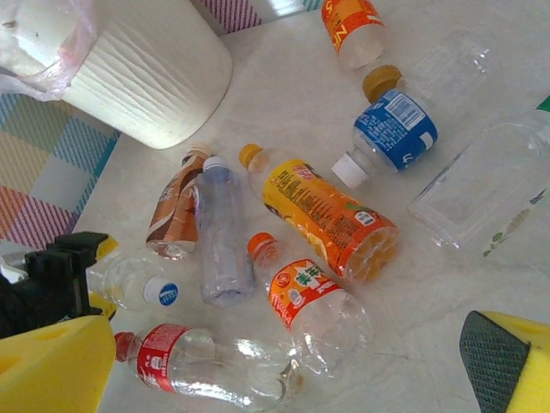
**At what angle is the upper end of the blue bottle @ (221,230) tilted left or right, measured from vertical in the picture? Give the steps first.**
Ends: upper (214,156); lower (229,306)
Result: 6° left

